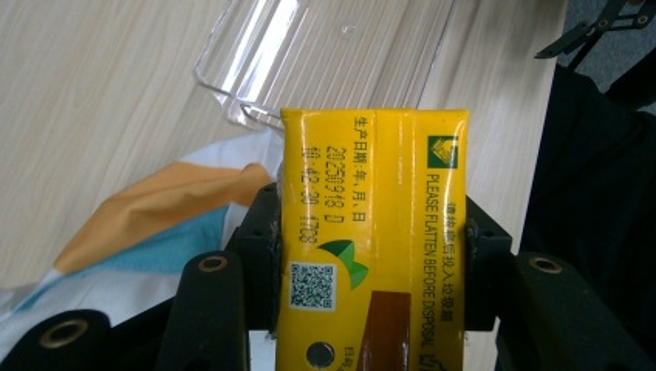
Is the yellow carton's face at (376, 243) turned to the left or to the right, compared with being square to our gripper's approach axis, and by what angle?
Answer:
To the left by 1°.
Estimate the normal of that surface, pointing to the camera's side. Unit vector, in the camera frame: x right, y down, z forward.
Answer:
(-0.02, -0.02, -1.00)
